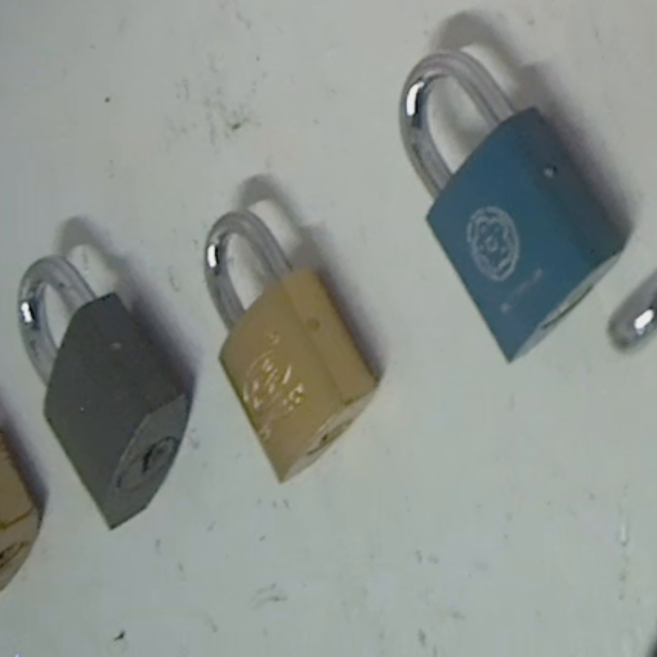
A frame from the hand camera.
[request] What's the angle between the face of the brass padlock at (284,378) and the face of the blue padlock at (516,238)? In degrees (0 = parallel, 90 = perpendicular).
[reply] 4 deg
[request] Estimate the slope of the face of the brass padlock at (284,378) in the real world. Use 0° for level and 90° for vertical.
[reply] 9 deg
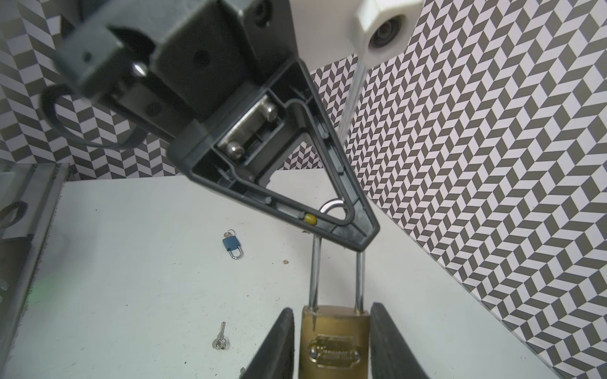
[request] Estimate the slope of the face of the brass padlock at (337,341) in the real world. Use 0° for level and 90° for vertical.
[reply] 45 deg
